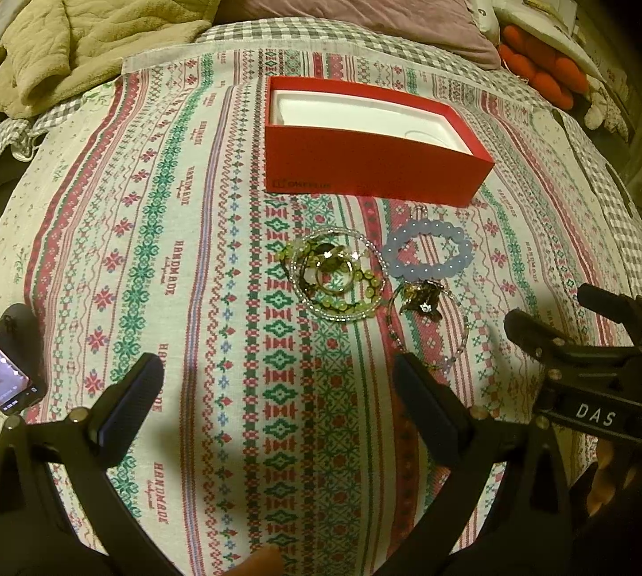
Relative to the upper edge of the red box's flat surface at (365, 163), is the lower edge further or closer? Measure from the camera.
further
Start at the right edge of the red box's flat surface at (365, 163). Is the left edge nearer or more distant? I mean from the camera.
nearer
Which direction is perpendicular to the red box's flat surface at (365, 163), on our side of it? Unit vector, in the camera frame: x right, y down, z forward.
x=0.08, y=0.90, z=-0.44
